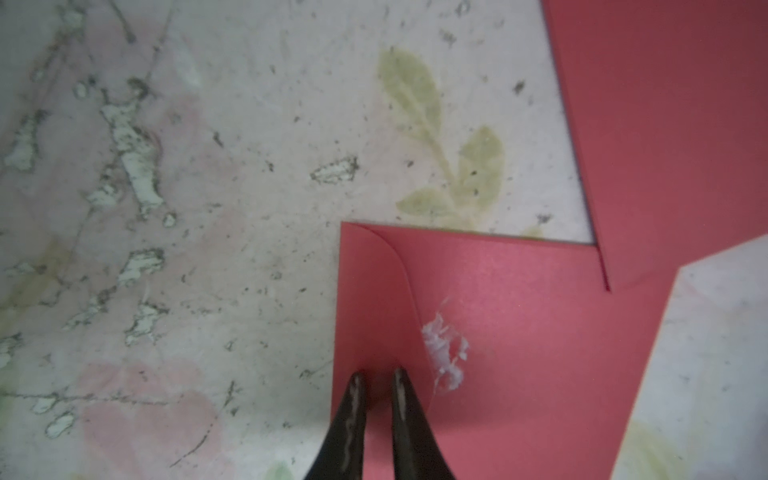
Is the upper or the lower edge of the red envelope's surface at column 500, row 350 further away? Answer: The lower edge
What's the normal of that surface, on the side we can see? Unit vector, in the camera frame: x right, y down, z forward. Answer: [0.01, 0.25, -0.97]
